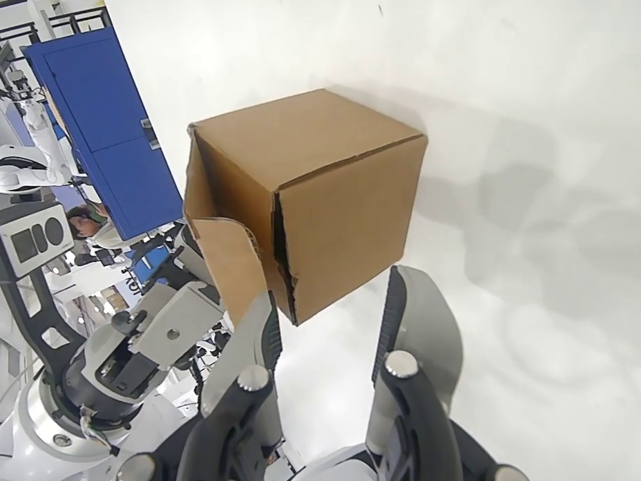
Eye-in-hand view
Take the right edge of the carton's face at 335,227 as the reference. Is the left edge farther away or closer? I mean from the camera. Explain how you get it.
Normal (right, down, forward): x=0.68, y=0.41, z=-0.61
Result: Closer.
